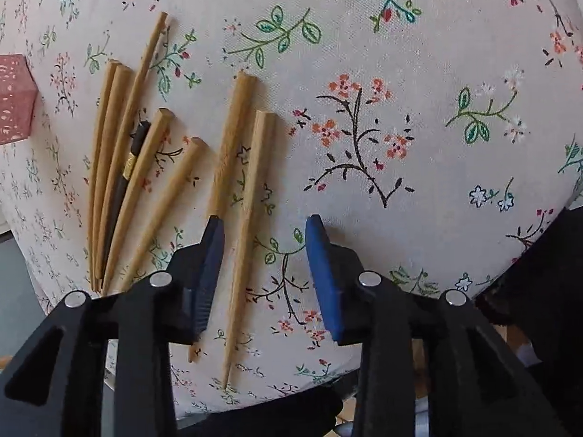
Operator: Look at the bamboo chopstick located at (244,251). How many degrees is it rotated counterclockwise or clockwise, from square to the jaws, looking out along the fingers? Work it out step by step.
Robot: Ends: lower (224,387); upper (265,111)
Axis, upper to lower (right, down, forward): (-0.19, 0.85, 0.49)
Fingers: (-0.09, -0.46, 0.88)
Result: CW by 8 degrees
